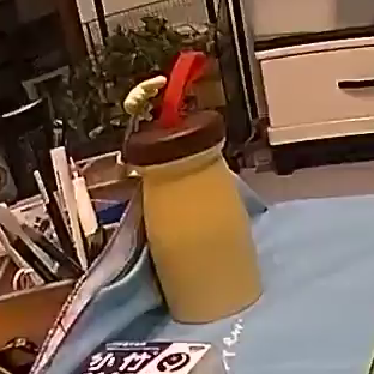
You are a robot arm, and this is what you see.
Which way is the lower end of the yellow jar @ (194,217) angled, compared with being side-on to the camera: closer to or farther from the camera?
farther from the camera
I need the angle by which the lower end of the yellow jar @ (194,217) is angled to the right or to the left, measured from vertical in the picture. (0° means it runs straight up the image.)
15° to the right
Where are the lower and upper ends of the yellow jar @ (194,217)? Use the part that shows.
(222,317) and (169,118)
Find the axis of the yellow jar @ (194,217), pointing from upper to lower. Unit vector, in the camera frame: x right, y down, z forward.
x=0.26, y=0.93, z=0.26
